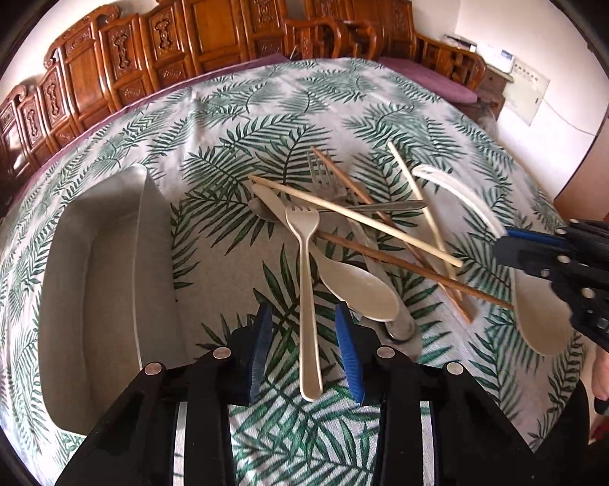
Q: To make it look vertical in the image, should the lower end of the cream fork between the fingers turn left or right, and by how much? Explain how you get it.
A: Ends: lower (311,401); upper (303,205)
Result: turn it 2° left
